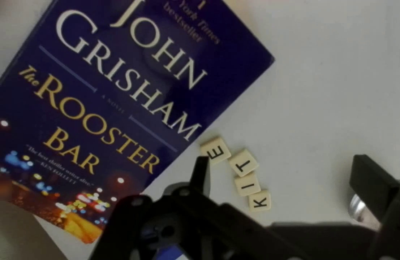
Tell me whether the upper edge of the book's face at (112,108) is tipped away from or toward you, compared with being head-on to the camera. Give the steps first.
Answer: Normal (right, down, forward): [-0.06, 0.41, -0.91]
Result: toward me
